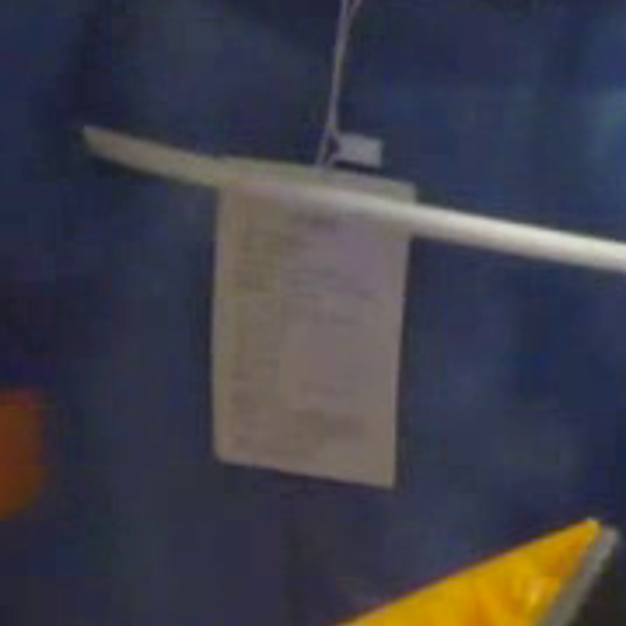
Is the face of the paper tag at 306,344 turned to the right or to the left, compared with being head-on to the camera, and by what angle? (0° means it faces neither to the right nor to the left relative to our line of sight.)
7° left

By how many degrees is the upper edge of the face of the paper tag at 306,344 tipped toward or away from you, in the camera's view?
21° toward

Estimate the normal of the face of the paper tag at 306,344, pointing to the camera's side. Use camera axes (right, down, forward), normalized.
[-0.10, 0.33, -0.94]

